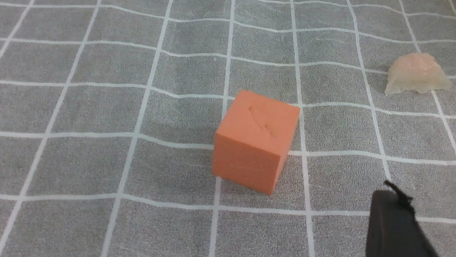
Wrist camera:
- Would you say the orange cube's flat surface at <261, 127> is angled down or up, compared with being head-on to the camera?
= Up
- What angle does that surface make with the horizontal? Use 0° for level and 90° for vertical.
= 1°
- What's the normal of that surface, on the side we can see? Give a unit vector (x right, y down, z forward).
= (0.07, -0.67, -0.74)
